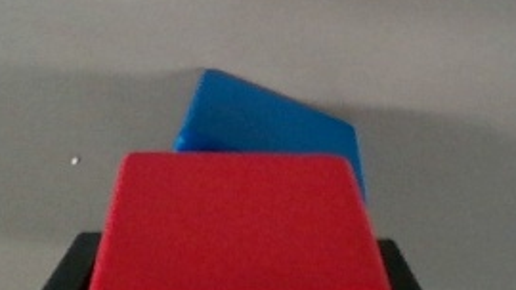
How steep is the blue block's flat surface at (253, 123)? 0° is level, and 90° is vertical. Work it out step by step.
Normal (right, down, forward): (0.39, -0.73, -0.56)
Up: (-0.07, 0.42, -0.91)
Result: 80 deg
